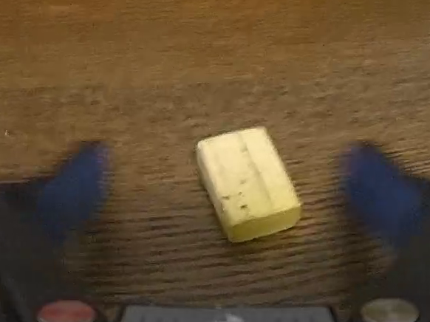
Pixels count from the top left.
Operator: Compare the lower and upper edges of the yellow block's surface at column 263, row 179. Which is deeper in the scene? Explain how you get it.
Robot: Normal (right, down, forward): (-0.03, -0.61, -0.79)
Result: upper
